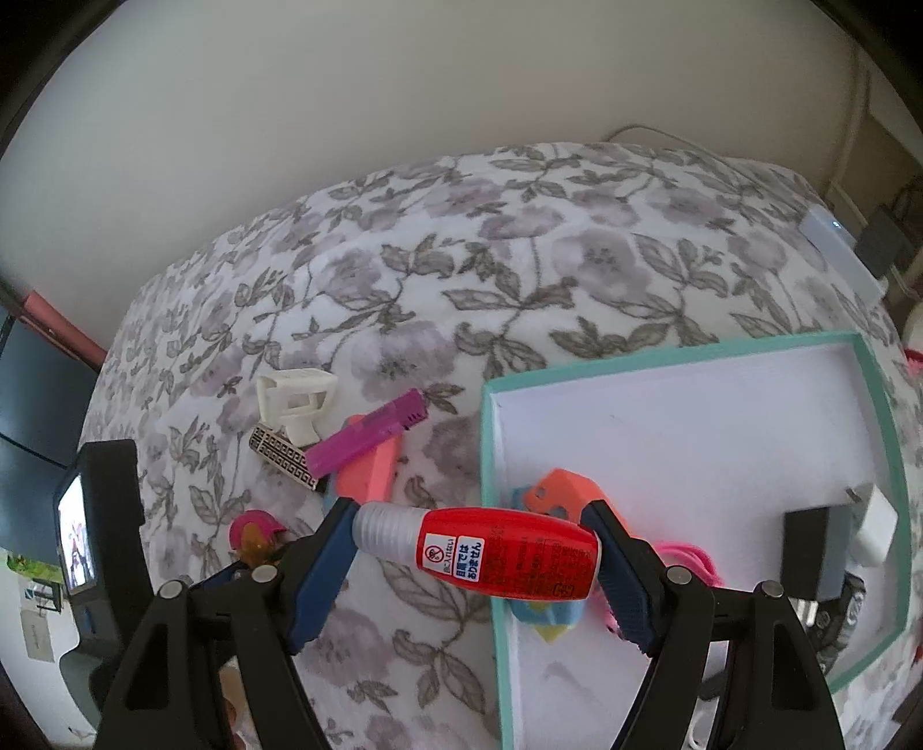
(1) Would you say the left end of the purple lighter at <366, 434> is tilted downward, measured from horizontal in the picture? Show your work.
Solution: Ends: left <307, 468>; right <425, 400>
Result: Yes
